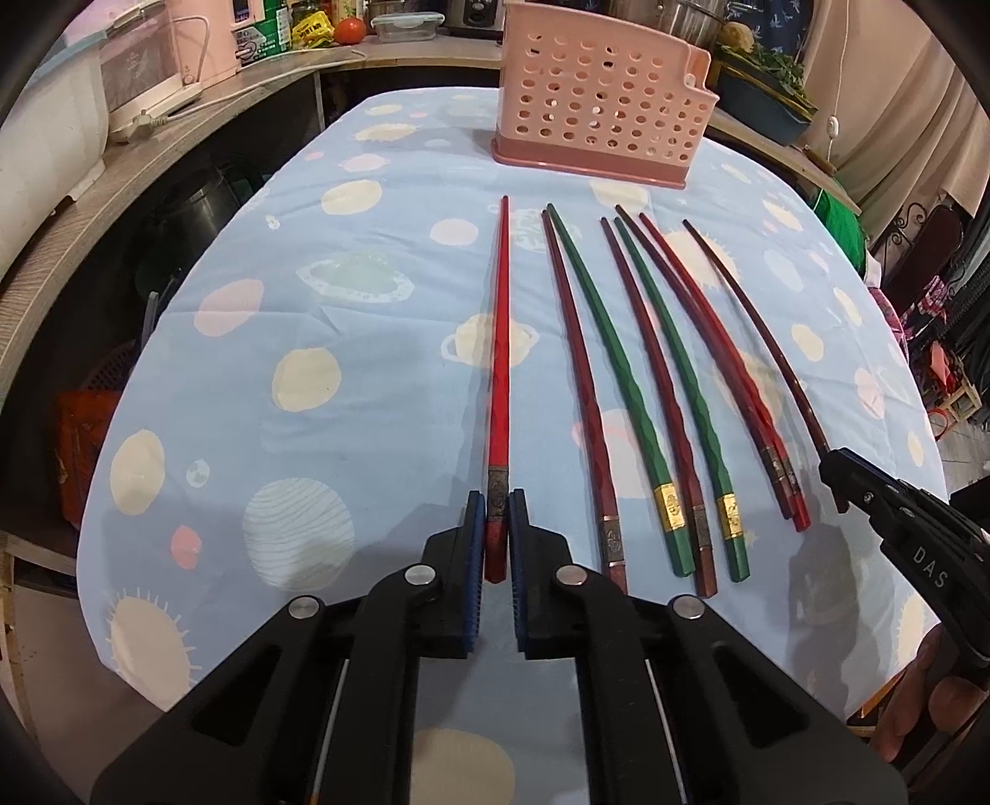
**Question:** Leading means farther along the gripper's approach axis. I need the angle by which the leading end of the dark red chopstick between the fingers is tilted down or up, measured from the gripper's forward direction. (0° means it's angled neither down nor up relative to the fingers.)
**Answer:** 41° up.

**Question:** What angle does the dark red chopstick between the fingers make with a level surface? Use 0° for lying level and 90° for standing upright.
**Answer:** 5°.

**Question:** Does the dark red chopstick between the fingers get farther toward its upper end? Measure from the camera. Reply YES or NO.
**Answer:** YES

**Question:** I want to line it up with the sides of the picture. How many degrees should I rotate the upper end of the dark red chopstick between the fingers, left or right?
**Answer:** Turn it 1° left.

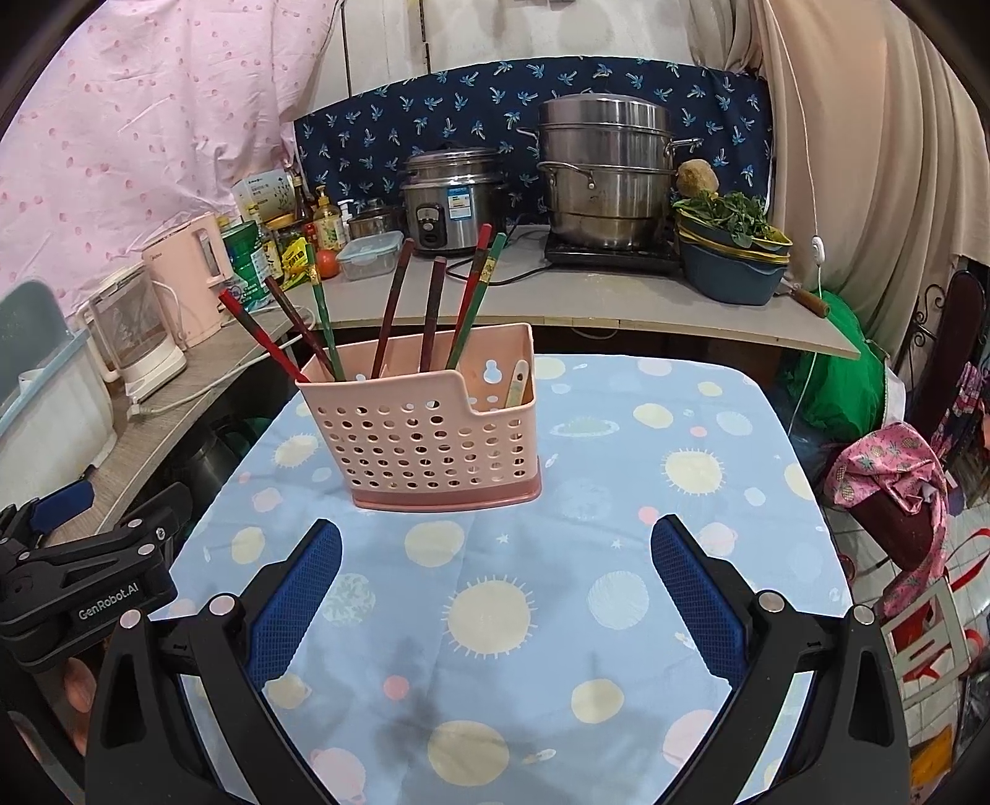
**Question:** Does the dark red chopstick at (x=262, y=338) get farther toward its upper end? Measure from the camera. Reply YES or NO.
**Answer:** NO

